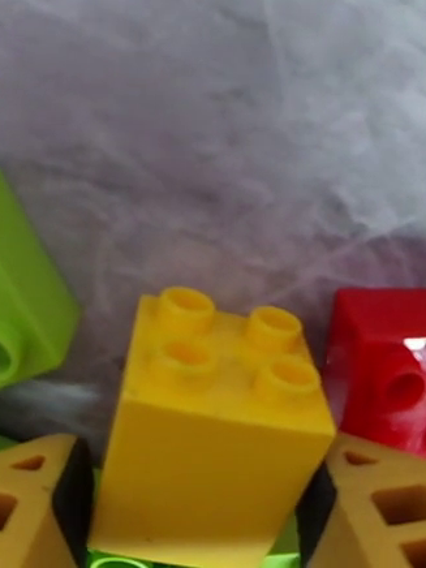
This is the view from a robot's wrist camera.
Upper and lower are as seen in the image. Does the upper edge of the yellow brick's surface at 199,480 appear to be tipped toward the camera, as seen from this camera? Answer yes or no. Yes.
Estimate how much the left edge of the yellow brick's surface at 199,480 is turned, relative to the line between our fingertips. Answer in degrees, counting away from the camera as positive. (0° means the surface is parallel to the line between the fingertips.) 0
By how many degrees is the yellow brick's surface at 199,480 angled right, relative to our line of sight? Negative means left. 1
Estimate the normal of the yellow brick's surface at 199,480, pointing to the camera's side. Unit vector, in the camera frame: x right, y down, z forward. x=0.04, y=0.42, z=-0.91
